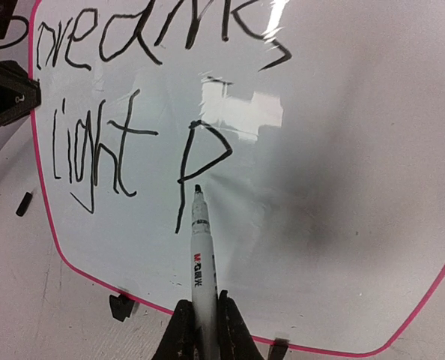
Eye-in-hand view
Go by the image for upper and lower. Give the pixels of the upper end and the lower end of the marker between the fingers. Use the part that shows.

199,184 and 208,359

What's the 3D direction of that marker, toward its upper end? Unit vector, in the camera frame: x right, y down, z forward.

(-0.10, -0.64, 0.76)

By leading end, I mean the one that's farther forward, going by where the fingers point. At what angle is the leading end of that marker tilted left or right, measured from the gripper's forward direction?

2° left

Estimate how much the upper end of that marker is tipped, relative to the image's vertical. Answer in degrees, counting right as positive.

-3

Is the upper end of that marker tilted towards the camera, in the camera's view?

no

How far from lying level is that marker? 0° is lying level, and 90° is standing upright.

18°

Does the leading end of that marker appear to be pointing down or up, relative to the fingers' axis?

up

